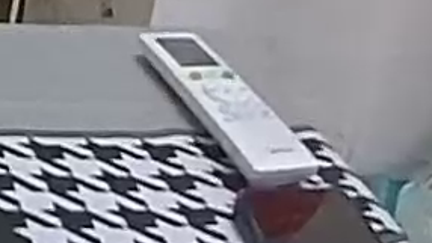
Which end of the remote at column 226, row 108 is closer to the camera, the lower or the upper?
The lower end

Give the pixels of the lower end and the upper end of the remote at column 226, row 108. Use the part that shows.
column 301, row 194 and column 148, row 25

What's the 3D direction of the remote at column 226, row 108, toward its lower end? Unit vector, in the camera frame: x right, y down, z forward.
x=0.46, y=0.47, z=-0.75

